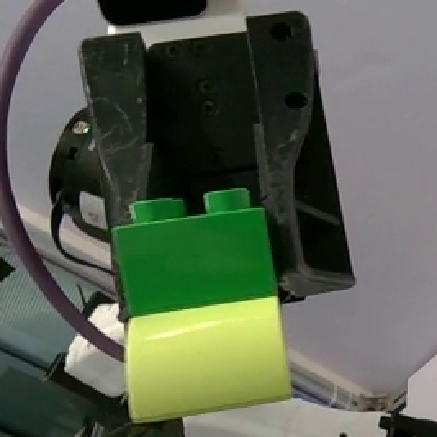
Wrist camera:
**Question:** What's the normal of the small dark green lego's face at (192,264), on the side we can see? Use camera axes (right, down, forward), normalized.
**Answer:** (-0.17, -0.07, -0.98)

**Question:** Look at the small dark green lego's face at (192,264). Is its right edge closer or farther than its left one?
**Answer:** Closer

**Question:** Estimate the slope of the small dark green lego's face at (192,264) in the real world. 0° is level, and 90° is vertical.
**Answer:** 76 degrees

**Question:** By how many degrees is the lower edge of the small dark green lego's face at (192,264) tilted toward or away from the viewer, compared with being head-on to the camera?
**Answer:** 0 degrees

